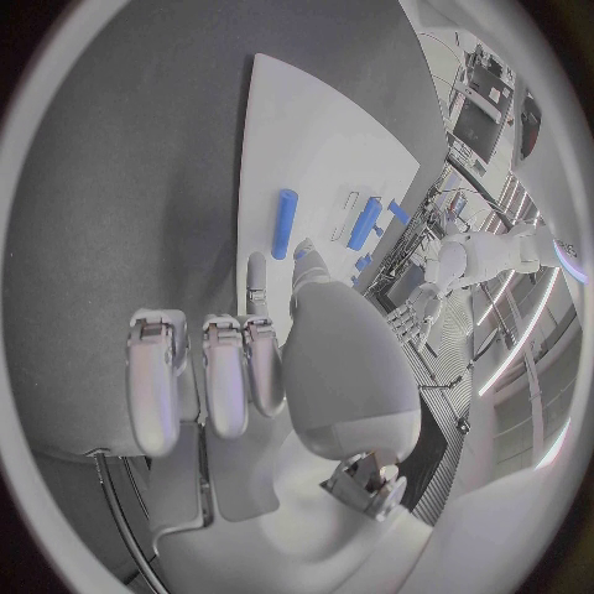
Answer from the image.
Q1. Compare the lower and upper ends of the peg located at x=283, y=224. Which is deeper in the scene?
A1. lower

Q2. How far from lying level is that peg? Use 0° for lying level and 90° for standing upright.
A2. 2 degrees

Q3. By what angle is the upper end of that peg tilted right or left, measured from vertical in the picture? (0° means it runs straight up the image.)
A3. 10 degrees right

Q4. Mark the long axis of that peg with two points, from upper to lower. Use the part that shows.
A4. x=290, y=189 and x=277, y=259

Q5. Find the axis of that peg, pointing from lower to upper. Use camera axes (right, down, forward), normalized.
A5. [0.23, -0.58, -0.78]

